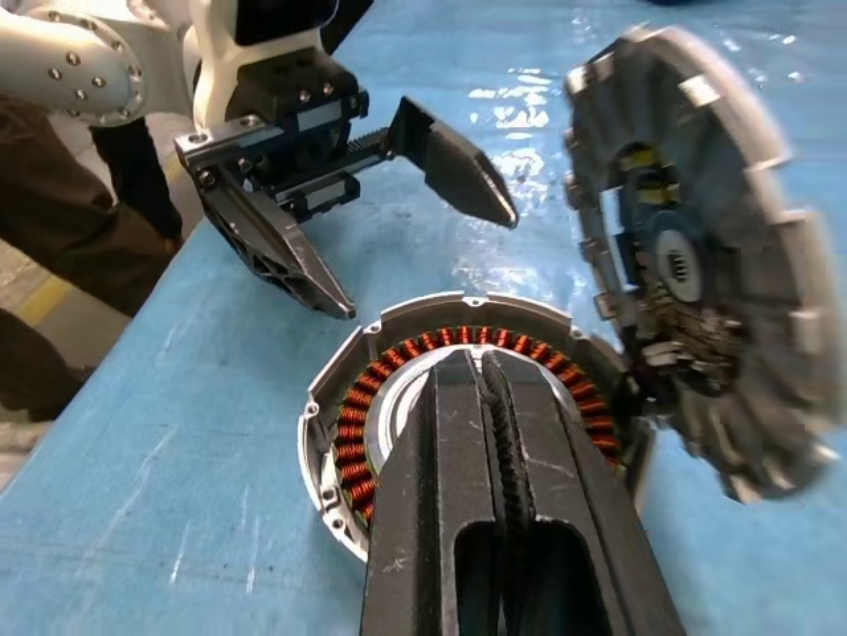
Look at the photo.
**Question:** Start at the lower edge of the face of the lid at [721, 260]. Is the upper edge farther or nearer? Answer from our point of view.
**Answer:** Nearer

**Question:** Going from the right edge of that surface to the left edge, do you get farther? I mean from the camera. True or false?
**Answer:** True

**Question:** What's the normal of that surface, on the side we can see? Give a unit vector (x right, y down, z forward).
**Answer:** (-0.95, 0.30, 0.02)

